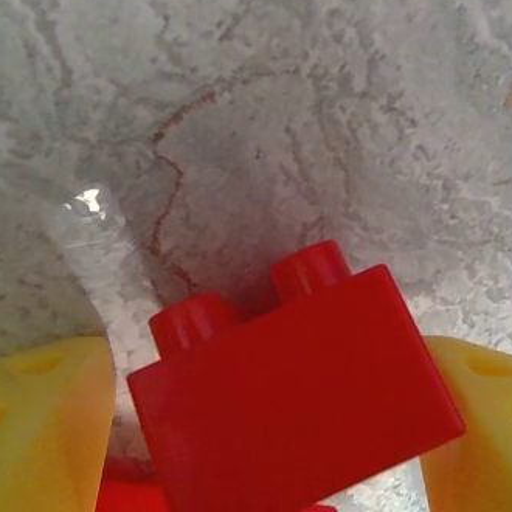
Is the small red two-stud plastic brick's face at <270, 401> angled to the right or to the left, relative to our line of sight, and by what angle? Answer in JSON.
{"direction": "left", "degrees": 2}
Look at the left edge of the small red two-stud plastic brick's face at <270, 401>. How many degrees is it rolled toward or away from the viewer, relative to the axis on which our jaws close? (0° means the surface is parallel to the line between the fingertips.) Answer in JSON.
{"direction": "away", "degrees": 3}
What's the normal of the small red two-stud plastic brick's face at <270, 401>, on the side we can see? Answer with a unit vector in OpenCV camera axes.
[-0.06, -0.17, -0.98]
